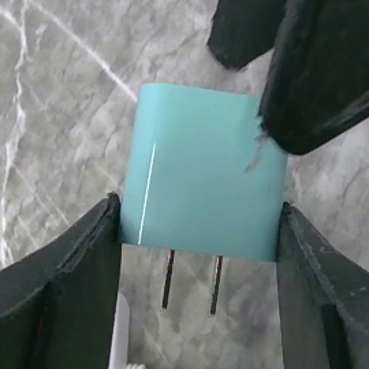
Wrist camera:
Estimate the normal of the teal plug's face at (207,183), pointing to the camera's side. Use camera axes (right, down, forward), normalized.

x=0.03, y=-0.09, z=-1.00

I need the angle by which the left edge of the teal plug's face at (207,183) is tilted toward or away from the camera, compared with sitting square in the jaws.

6° toward

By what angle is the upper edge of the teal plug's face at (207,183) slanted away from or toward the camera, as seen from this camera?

5° away

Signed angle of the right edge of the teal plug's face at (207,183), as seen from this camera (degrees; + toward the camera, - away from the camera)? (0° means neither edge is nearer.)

-4

